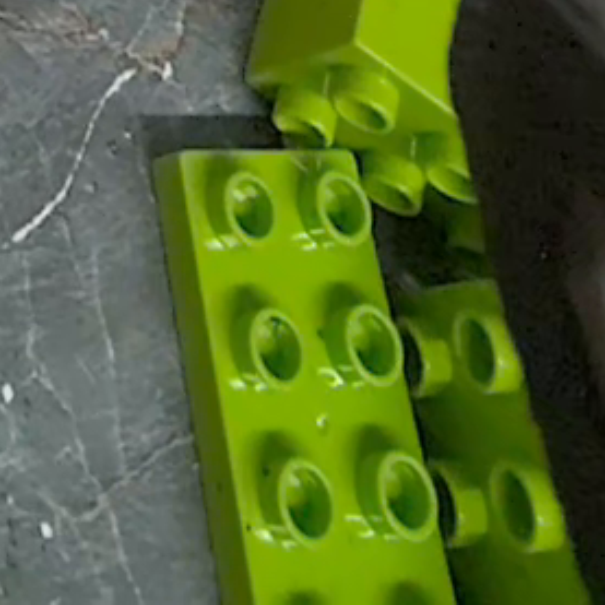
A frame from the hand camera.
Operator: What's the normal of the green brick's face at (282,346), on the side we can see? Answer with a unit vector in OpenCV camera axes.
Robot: x=0.45, y=-0.12, z=-0.89
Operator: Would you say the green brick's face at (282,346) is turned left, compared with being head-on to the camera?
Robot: no
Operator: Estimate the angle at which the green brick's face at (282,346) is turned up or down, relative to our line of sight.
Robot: up by 7 degrees
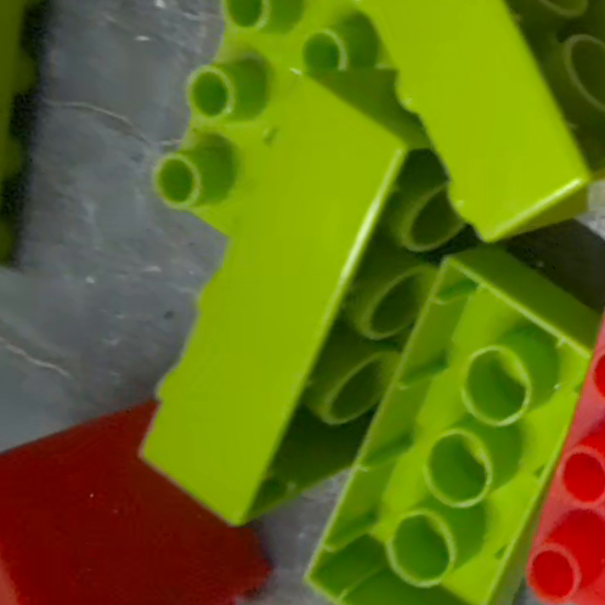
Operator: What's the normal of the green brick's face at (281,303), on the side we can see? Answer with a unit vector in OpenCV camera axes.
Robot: x=-0.76, y=0.23, z=-0.61
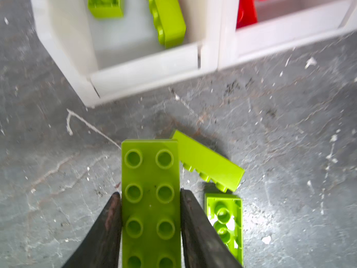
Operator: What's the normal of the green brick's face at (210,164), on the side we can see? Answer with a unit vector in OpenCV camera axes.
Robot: x=0.08, y=0.07, z=-0.99
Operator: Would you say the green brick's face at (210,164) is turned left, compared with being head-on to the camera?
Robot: no
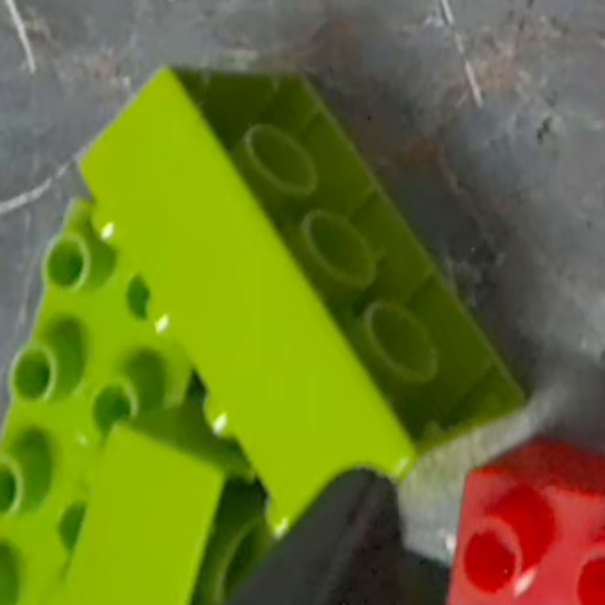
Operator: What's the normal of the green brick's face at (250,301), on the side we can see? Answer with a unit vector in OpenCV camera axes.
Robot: x=-0.57, y=0.08, z=-0.82
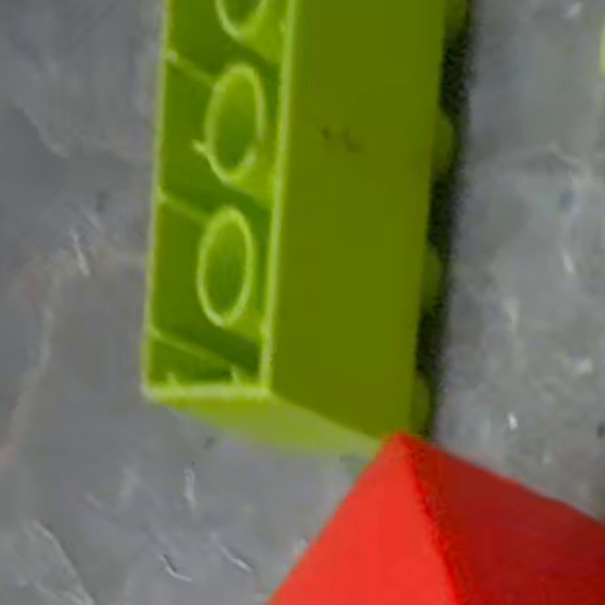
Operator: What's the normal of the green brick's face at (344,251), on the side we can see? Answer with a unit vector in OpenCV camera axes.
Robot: x=0.51, y=-0.15, z=-0.85
